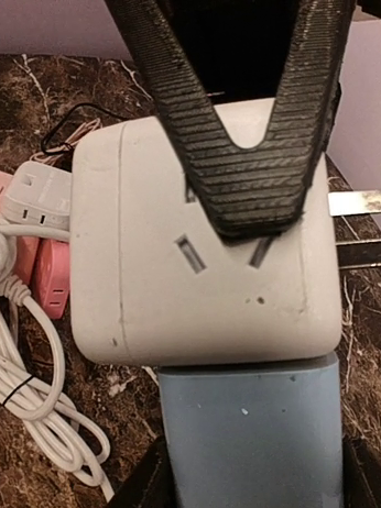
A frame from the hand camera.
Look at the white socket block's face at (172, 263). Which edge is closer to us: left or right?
Right

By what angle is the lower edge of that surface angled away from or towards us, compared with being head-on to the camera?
7° towards

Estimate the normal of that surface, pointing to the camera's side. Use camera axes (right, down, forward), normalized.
x=-0.30, y=-0.14, z=-0.94

